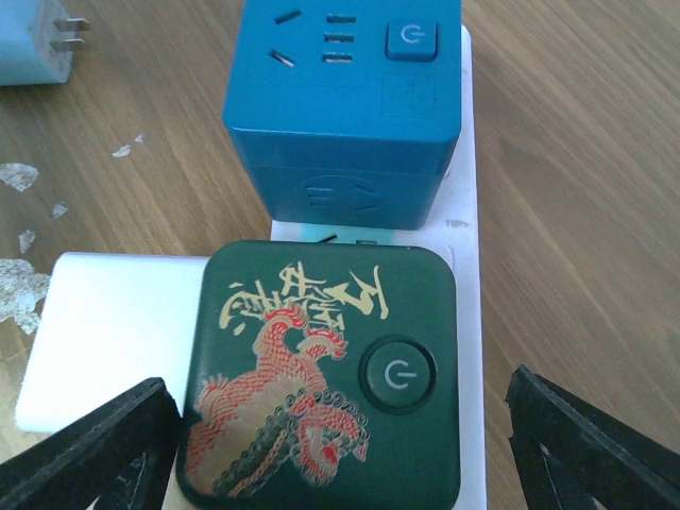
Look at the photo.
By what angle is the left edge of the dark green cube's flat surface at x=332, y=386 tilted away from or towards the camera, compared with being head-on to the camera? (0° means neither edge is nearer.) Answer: 3 deg away from the camera
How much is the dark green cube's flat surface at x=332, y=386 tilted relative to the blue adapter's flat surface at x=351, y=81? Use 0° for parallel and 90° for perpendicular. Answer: 2 deg
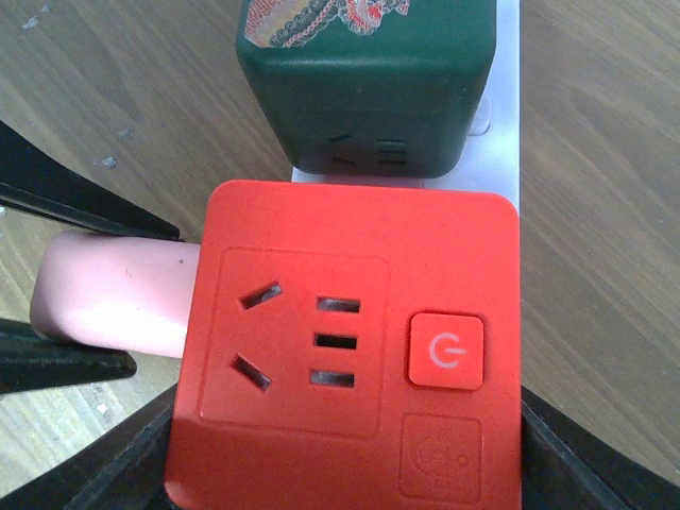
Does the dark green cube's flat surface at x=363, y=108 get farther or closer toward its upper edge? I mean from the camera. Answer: Closer
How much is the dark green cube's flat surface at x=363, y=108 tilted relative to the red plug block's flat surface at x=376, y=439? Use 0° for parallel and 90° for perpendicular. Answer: 89 deg
